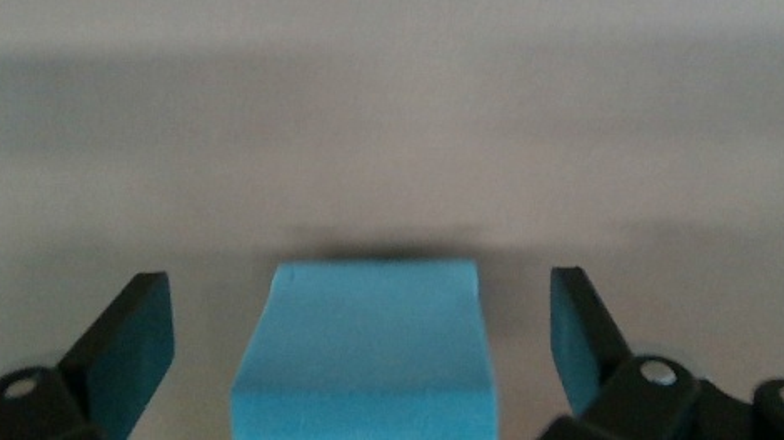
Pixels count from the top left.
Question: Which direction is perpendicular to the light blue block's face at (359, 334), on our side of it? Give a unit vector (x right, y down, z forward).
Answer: (-0.03, -0.92, -0.39)

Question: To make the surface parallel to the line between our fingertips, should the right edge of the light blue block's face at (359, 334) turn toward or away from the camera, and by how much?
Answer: turn it 1° away from the camera

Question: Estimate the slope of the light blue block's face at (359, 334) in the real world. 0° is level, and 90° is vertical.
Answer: 89°

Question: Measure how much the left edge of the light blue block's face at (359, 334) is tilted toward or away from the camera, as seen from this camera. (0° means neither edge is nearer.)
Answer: 5° away

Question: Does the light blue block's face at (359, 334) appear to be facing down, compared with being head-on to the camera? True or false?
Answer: false

